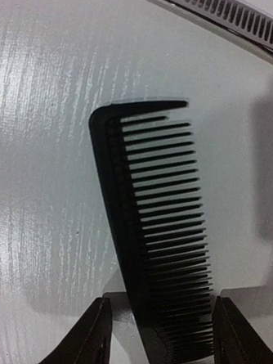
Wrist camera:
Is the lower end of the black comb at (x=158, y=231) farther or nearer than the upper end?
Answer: Farther
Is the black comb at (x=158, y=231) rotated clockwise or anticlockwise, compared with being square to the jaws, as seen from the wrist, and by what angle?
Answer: 7 degrees anticlockwise
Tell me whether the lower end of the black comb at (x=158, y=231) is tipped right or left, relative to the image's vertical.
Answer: Right
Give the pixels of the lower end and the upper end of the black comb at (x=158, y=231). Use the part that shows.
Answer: (x=180, y=363) and (x=139, y=100)
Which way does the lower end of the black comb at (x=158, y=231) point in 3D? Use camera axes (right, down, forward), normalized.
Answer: [0.15, 0.96, 0.24]
